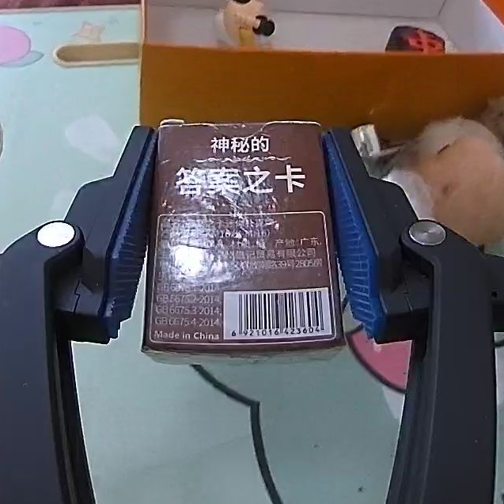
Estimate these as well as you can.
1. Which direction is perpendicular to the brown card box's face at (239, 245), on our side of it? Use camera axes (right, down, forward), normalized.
[-0.02, -0.29, -0.96]
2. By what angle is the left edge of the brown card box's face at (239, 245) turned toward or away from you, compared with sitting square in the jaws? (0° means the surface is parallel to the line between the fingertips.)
Away from me by 3 deg.
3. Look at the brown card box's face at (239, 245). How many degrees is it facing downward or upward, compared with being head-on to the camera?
Upward by 18 deg.
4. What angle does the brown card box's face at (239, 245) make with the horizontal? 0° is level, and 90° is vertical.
15 deg.
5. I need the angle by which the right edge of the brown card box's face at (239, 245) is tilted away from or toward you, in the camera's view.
Toward me by 2 deg.
